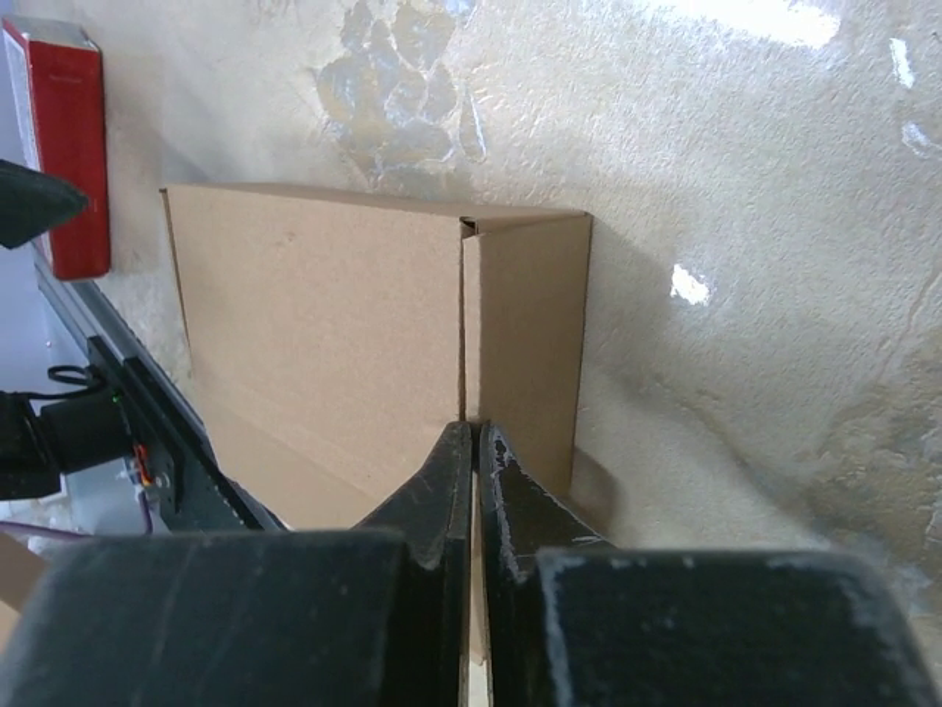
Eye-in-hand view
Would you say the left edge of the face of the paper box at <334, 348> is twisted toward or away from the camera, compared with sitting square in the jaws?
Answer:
Away.
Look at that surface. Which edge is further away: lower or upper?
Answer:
Lower.
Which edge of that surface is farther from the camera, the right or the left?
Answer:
Left.
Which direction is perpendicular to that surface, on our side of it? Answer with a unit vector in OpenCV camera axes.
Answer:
(-0.69, 0.25, -0.68)
